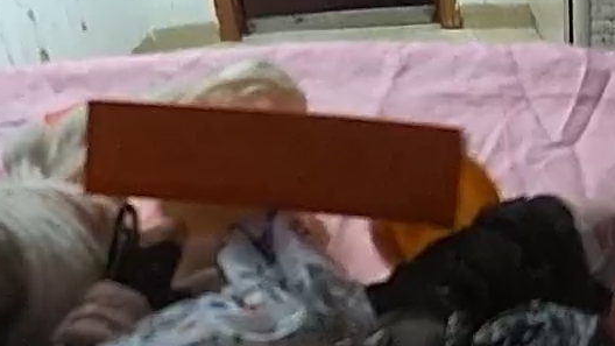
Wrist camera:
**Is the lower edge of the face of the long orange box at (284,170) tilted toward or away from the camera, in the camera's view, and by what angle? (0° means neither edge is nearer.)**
2° toward

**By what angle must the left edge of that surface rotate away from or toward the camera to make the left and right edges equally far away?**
Turn it 2° toward the camera

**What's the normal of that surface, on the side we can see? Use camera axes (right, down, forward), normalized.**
(-0.01, -0.03, -1.00)

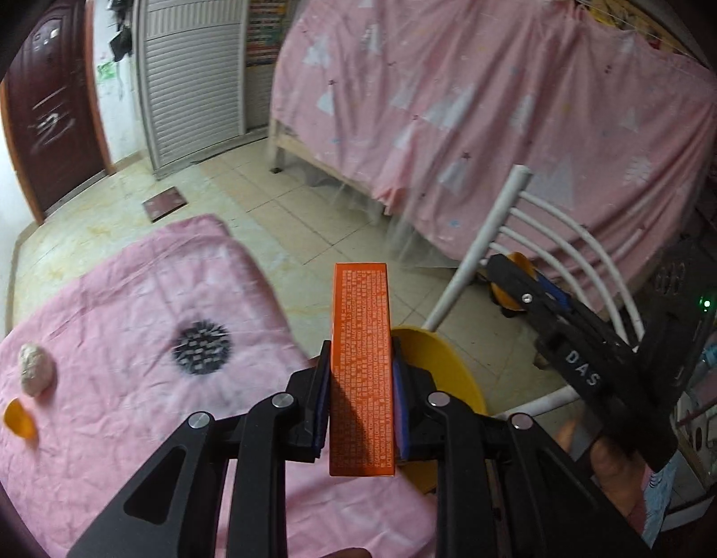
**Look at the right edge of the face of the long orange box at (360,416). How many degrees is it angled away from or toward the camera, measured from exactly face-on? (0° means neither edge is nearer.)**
4° away

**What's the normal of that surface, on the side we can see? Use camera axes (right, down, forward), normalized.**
(0.06, -0.53, -0.85)

